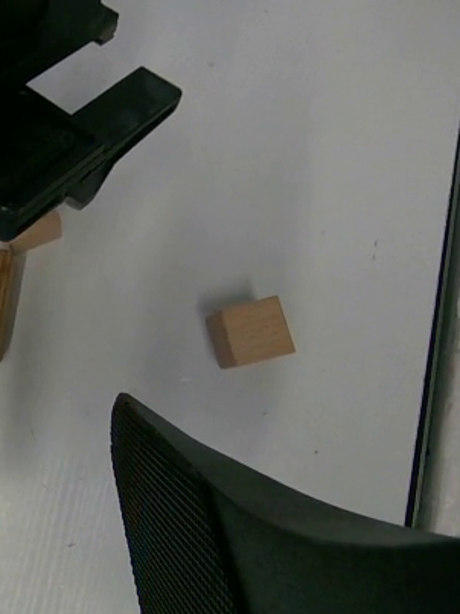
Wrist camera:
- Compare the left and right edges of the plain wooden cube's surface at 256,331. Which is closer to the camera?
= the left edge
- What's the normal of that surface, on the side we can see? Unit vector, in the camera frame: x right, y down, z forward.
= [0.25, -0.16, -0.95]
